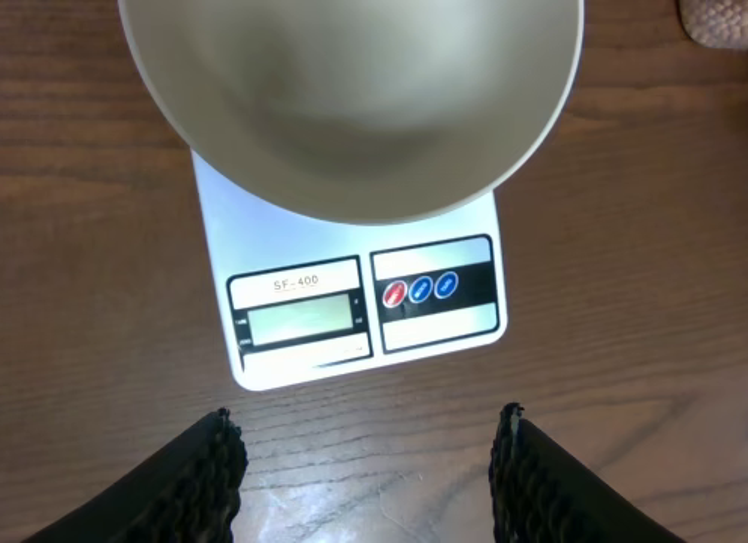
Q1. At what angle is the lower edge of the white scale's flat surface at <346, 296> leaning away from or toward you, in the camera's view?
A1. away from me by 9°

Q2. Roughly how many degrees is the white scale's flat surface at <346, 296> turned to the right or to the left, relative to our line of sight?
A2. to the right by 8°

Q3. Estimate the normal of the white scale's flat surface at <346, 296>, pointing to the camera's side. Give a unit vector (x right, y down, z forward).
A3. [0.19, 0.11, -0.97]

